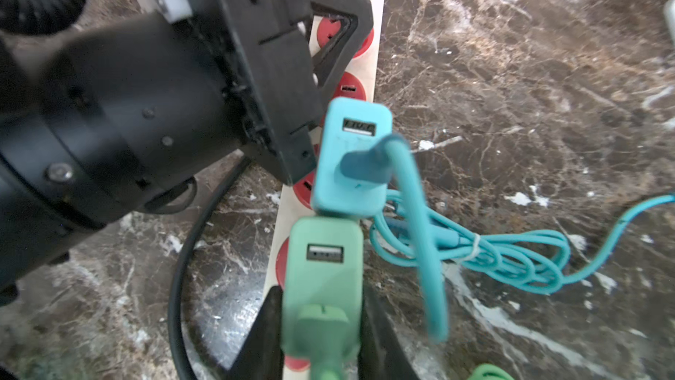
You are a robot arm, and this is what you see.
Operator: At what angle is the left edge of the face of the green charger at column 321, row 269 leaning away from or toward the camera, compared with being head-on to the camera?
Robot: toward by 1 degree
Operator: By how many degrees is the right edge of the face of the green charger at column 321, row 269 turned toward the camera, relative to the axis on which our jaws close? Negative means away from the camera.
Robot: 0
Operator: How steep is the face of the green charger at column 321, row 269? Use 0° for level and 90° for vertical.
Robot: 6 degrees
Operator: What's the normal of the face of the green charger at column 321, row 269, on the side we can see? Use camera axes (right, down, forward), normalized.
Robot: x=0.07, y=-0.18, z=-0.98
